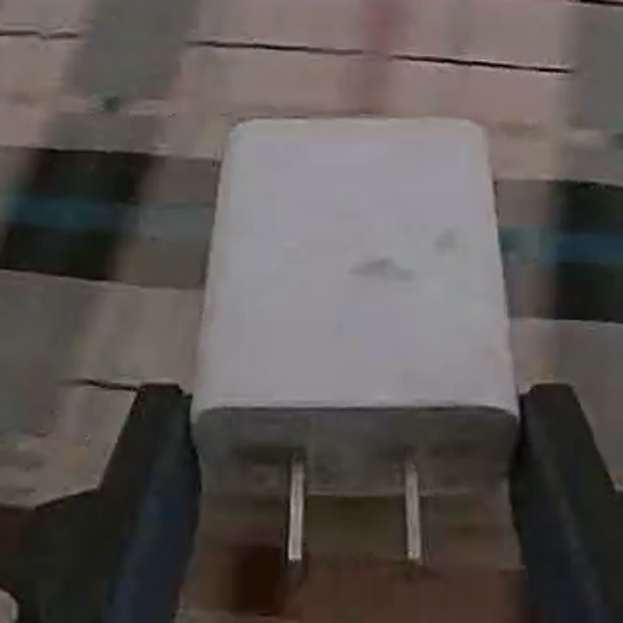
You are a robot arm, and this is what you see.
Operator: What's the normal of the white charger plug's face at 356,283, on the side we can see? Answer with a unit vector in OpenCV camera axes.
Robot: (-0.04, -0.68, -0.73)
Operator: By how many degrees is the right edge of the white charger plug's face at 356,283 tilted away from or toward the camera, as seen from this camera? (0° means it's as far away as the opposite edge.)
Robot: toward by 1 deg
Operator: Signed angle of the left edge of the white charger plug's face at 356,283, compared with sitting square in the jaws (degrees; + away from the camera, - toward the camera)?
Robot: 1
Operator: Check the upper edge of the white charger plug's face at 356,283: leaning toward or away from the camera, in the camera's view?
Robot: away
